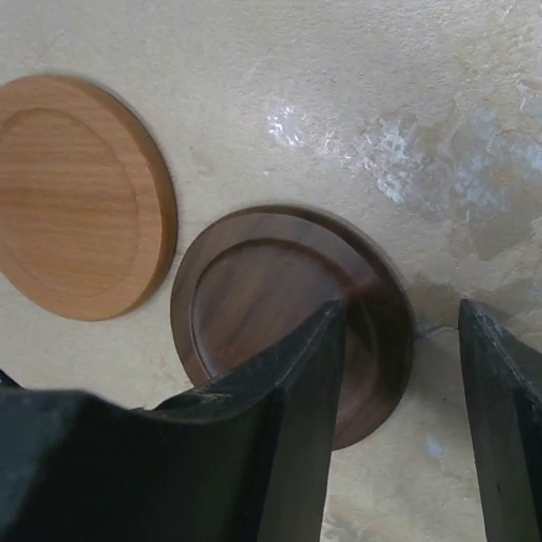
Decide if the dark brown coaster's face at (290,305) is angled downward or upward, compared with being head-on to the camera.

downward

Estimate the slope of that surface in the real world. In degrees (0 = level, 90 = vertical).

1°

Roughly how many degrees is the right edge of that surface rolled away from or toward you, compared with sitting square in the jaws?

toward me by 13°

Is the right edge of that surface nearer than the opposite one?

yes

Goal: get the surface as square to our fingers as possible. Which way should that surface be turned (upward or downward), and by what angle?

turn it downward by 35°

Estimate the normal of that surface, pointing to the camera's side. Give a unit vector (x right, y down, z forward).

x=-0.47, y=0.28, z=-0.84

